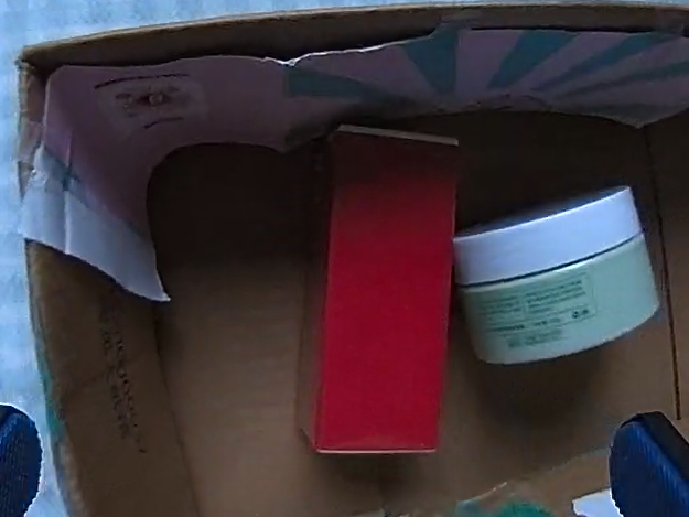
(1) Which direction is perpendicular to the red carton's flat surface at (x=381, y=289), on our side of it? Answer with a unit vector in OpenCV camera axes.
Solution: x=0.18, y=-0.02, z=-0.98
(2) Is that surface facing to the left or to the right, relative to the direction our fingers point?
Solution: Right.
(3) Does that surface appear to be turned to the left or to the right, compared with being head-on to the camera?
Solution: Right.
